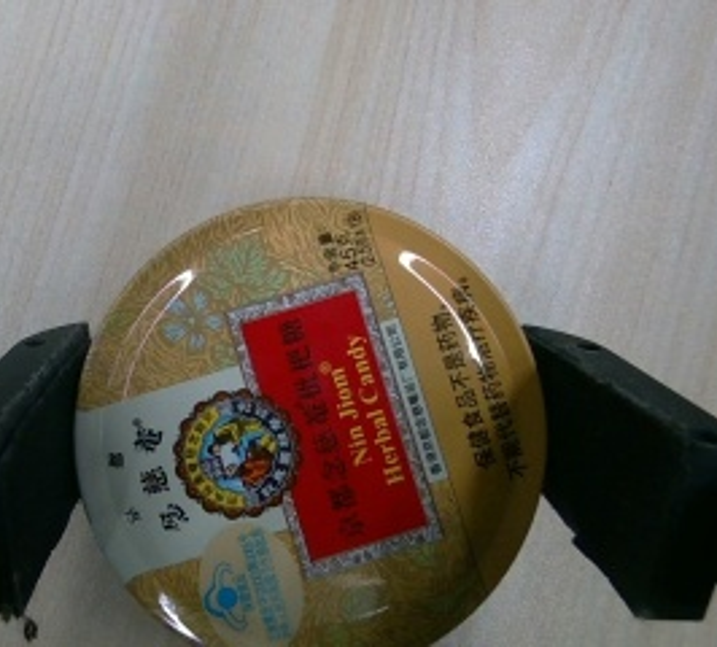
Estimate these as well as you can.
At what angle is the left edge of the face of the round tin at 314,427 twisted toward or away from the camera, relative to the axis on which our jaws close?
Toward by 1 deg

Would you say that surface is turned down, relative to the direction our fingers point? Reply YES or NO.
NO

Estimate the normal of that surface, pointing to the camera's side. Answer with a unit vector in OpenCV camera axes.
(0.19, -0.08, -0.98)

